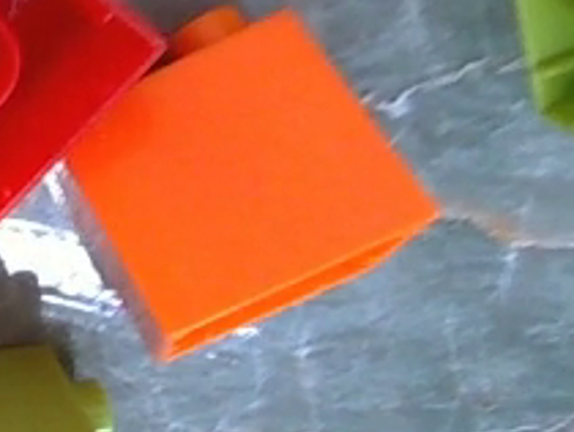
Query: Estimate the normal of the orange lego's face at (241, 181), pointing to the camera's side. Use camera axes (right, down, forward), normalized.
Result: [0.17, -0.27, -0.95]
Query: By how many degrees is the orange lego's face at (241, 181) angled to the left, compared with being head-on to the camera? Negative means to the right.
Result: -8
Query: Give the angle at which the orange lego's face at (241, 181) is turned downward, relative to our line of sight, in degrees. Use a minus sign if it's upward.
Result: -17
